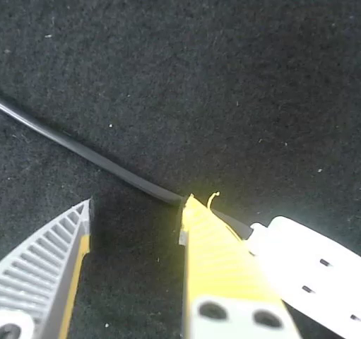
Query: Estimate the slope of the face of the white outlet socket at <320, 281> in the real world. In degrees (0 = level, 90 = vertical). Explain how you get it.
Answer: Normal (right, down, forward): [0.08, 0.06, -0.99]
Up: [0.25, 0.10, -0.96]
Result: 10 degrees.
